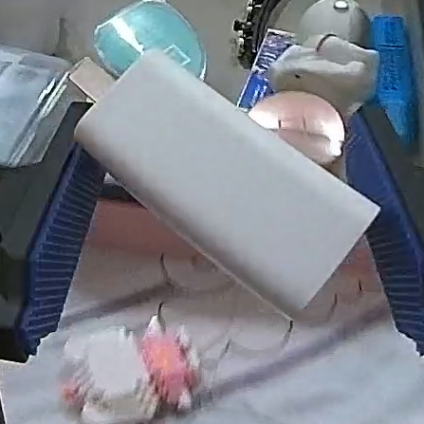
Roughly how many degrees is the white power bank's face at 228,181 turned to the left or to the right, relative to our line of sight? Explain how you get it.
Normal (right, down, forward): x=-0.13, y=-0.08, z=-0.99
Result: 6 degrees left

